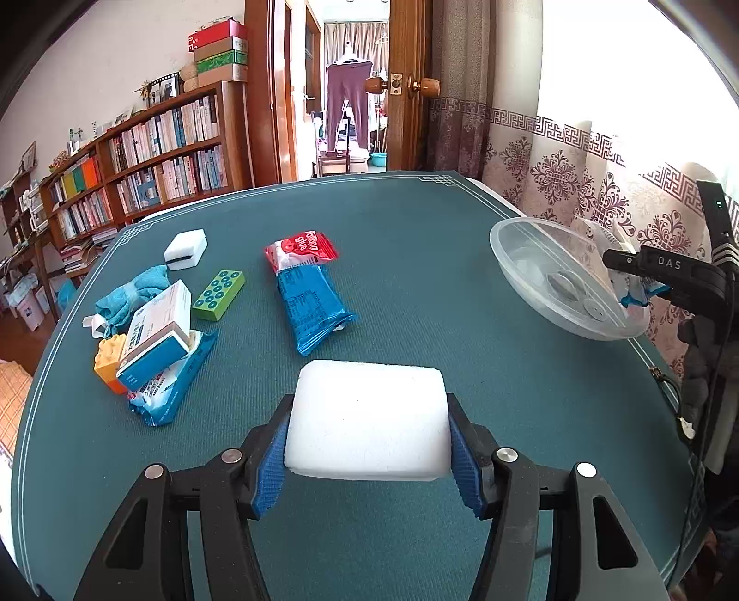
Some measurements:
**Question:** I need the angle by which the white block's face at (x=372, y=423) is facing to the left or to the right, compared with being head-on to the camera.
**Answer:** 3 degrees to the right

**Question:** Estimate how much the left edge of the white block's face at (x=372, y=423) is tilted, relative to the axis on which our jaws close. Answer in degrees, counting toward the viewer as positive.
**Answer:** 2

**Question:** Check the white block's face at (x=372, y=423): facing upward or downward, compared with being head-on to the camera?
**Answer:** upward

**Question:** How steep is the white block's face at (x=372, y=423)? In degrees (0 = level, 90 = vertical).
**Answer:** 6 degrees

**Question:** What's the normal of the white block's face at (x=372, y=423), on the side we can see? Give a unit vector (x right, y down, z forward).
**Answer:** x=0.04, y=-0.67, z=-0.74

